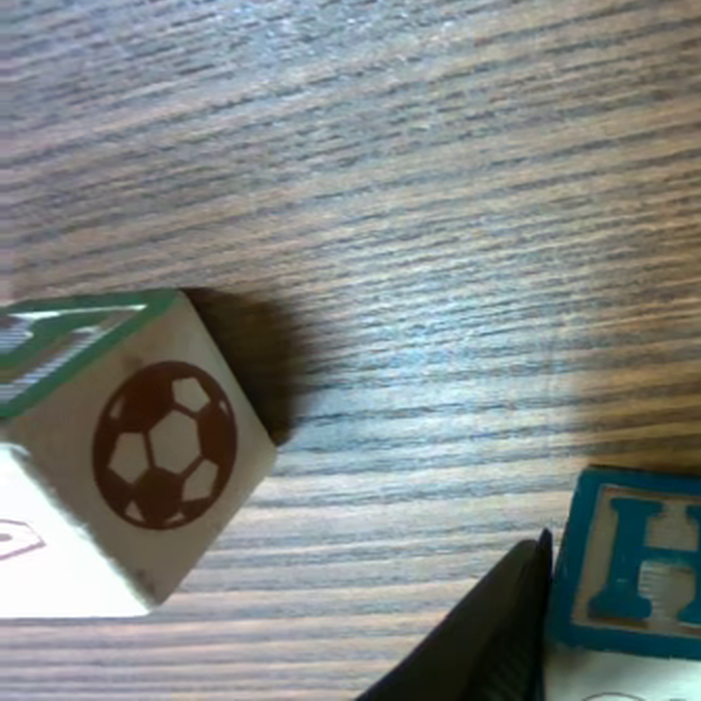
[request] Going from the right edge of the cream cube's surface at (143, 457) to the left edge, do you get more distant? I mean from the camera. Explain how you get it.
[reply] Normal (right, down, forward): [0.80, -0.06, -0.60]
Result: No
